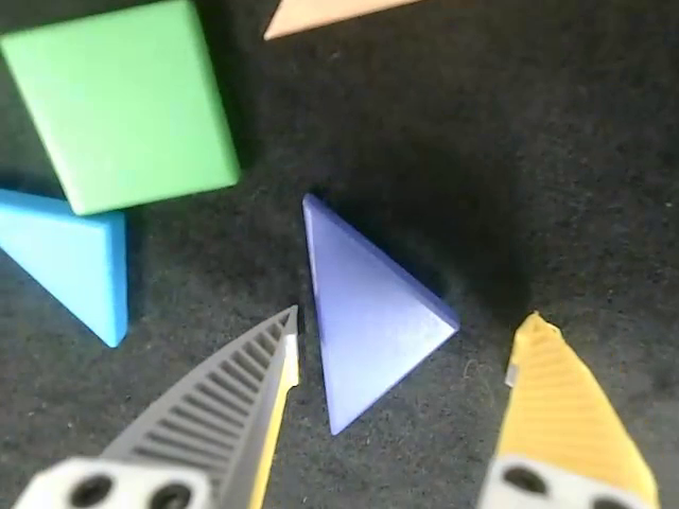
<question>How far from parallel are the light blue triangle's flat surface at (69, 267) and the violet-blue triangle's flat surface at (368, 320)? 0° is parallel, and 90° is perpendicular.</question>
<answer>0°</answer>
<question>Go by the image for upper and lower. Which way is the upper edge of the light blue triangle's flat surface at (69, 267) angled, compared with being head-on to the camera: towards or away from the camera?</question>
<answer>Towards</answer>
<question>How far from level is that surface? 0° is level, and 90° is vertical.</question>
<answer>3°</answer>
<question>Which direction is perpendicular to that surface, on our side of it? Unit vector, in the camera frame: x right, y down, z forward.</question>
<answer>x=0.01, y=0.39, z=-0.92</answer>
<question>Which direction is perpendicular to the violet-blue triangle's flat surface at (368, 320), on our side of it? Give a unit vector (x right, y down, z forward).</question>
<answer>x=0.01, y=0.39, z=-0.92</answer>
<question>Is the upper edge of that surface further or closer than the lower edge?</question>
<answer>Closer</answer>
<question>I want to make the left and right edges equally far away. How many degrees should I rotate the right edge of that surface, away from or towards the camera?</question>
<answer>Turn it towards the camera by 4°</answer>
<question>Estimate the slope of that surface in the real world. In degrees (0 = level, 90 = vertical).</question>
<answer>3°</answer>
